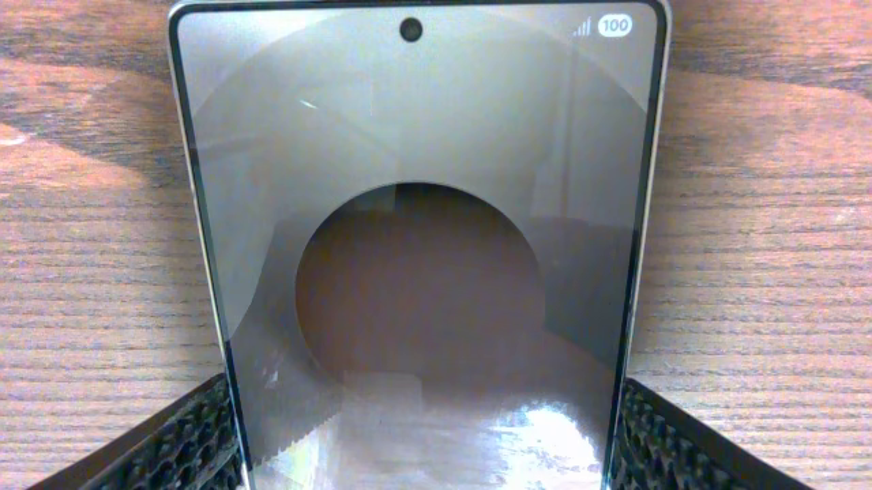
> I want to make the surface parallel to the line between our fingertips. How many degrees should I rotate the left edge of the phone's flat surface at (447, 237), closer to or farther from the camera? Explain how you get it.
Normal (right, down, forward): (0.00, 0.30, -0.95)
Line between the fingertips: (1.00, 0.01, -0.01)
Result: 0 degrees
